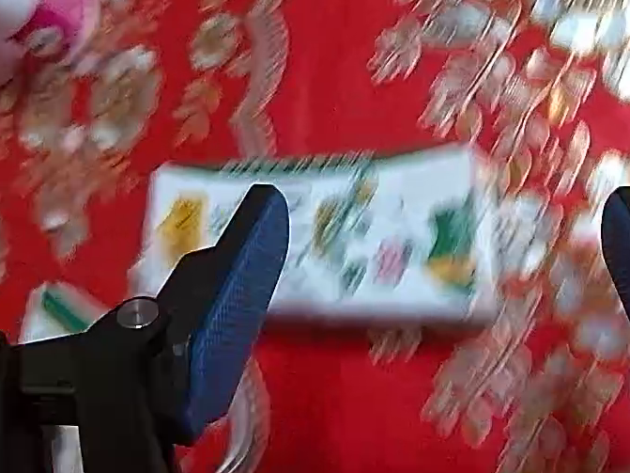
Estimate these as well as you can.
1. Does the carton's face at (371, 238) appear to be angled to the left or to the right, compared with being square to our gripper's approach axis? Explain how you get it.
Normal (right, down, forward): [-0.47, -0.11, -0.87]
Fingers: [0.18, -0.55, 0.82]
Result: To the left
